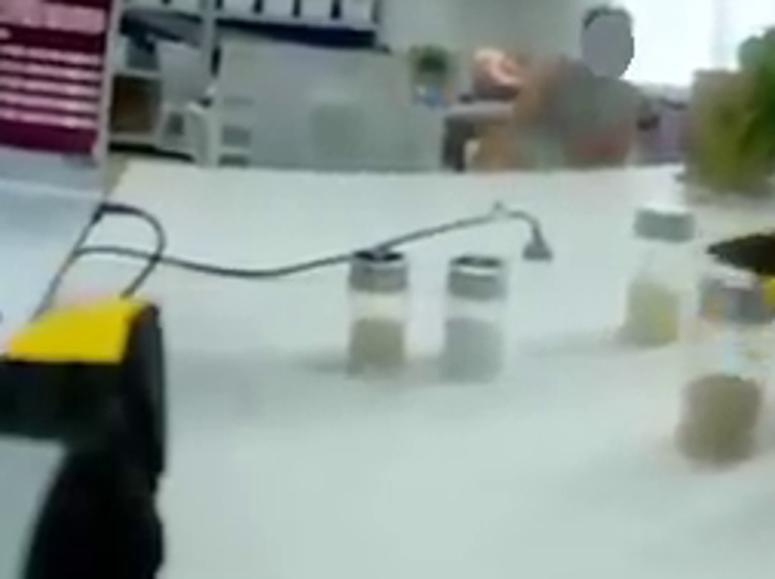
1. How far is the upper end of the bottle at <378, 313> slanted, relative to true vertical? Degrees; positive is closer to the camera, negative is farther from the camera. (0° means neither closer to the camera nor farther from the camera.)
0
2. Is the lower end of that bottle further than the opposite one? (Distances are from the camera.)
Yes.
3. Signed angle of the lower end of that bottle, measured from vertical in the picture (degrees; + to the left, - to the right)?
1
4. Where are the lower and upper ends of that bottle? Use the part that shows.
<377, 374> and <379, 251>
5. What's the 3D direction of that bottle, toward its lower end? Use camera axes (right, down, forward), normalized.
x=-0.03, y=0.93, z=0.36
